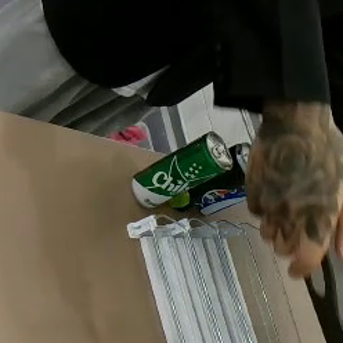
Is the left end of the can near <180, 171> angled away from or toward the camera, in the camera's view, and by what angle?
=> 29° away from the camera.
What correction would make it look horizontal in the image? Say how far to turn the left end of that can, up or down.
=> Turn it 27° up.
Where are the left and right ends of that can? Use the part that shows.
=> <134, 195> and <226, 148>
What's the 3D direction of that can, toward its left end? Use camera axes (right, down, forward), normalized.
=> [-0.78, 0.39, 0.49]
